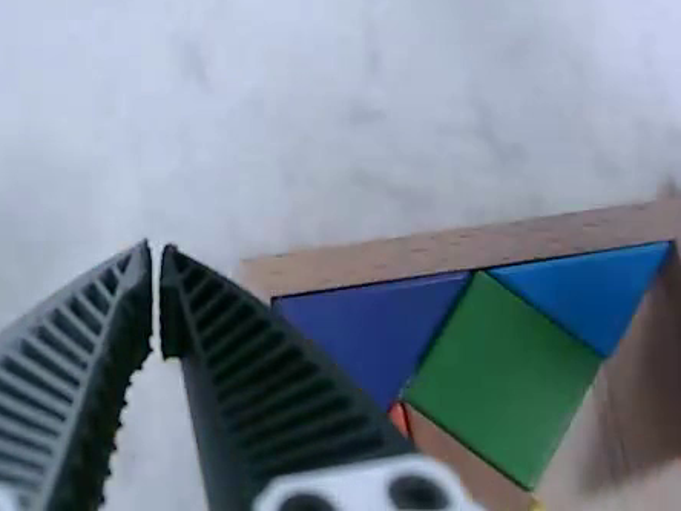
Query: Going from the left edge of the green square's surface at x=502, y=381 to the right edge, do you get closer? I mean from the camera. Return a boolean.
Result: False
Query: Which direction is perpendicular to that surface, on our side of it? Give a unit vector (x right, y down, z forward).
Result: (0.31, -0.08, -0.95)
